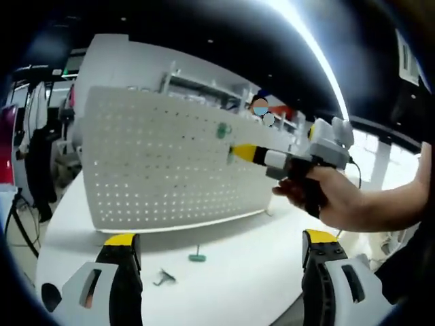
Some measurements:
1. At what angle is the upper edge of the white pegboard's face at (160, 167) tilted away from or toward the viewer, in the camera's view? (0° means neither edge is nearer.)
20° toward
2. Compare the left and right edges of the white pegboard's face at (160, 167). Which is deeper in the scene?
Right
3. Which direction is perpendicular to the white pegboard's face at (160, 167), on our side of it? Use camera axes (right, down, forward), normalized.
(0.52, 0.31, -0.80)
